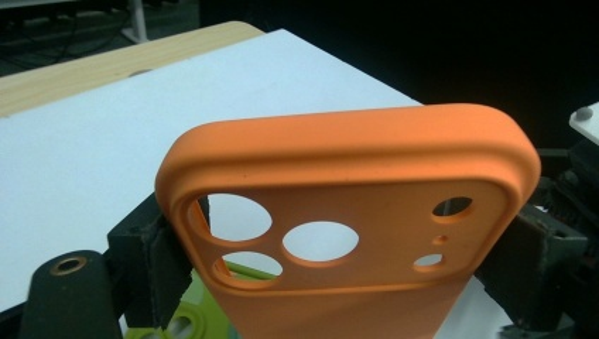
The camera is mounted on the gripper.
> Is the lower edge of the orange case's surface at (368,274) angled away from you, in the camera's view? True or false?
True.
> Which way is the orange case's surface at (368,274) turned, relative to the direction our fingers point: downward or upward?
Downward.
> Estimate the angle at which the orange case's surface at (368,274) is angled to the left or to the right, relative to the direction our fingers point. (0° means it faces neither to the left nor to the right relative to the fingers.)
1° to the left.
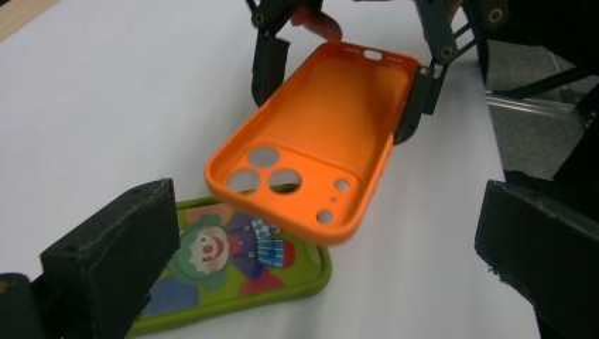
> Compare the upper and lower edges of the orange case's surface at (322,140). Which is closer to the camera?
The lower edge.
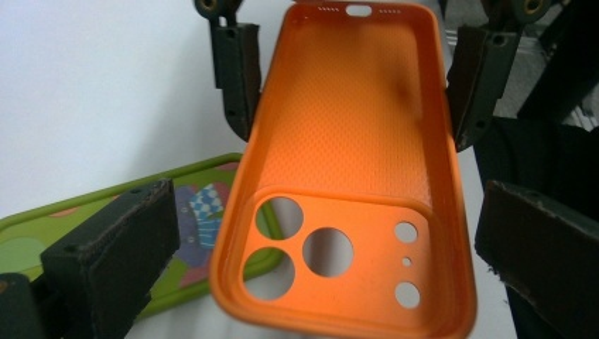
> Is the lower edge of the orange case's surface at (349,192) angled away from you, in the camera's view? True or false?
False.
